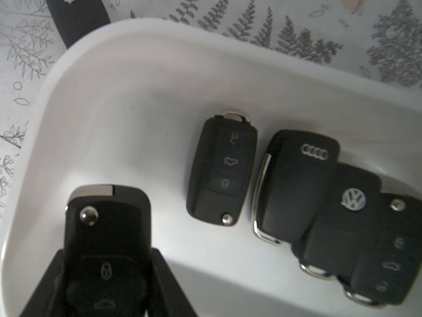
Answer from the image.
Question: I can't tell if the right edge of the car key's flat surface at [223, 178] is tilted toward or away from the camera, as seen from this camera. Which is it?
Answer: Away.

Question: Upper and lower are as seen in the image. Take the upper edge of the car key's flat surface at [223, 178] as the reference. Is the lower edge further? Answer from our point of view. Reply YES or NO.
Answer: YES

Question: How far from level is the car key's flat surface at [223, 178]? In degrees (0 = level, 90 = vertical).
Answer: 5°.

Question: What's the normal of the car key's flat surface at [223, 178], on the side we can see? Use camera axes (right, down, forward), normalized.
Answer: x=0.42, y=0.15, z=-0.89

